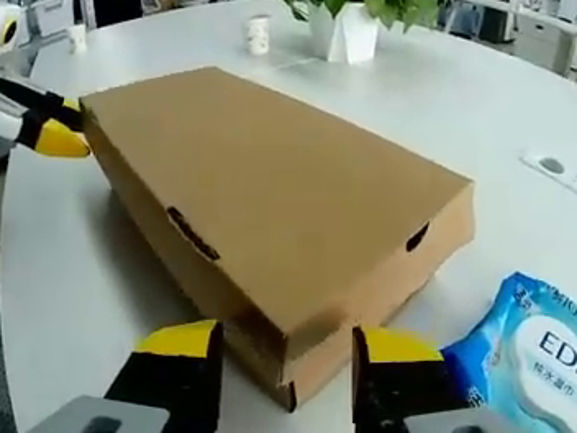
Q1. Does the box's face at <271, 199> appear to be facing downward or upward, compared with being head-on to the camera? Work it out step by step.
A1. Normal (right, down, forward): x=0.02, y=-0.74, z=-0.67
Result: Upward.

